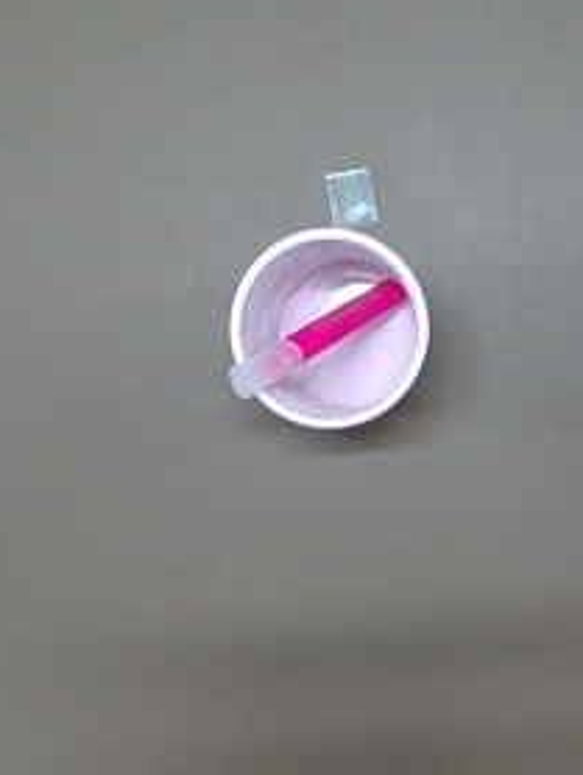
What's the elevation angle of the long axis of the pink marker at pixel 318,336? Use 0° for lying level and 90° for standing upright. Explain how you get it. Ends: right 403,286; left 233,386
Axis, left to right (right, down, forward): x=0.67, y=-0.42, z=0.61
Up: x=-0.14, y=0.05, z=-0.99
Result: 46°
